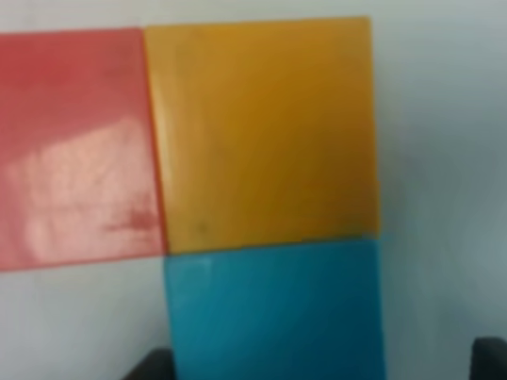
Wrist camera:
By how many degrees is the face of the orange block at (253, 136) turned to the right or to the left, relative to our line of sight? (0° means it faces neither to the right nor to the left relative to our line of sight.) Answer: right by 2°
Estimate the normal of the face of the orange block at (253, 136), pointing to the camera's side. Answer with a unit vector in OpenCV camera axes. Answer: x=0.04, y=0.03, z=-1.00
